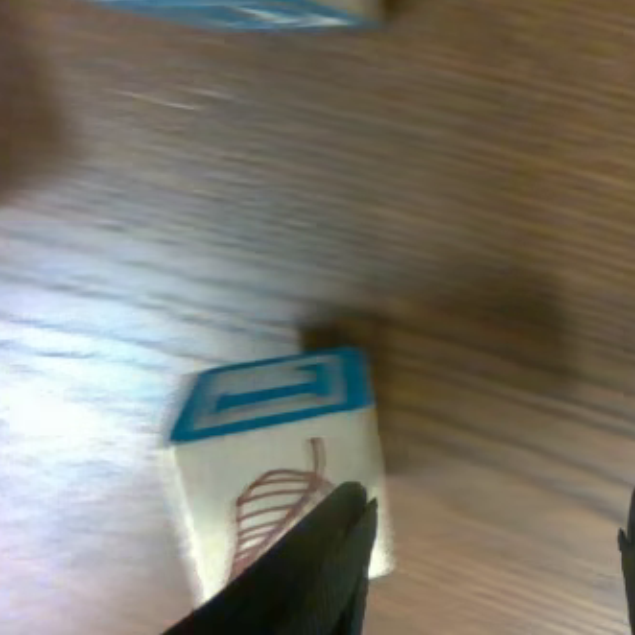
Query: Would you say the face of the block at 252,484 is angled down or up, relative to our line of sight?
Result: Down.
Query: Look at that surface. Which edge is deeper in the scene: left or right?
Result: Left.
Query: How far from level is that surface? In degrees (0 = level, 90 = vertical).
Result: 18 degrees.
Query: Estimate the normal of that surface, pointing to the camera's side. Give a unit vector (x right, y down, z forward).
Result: [-0.14, 0.23, -0.96]
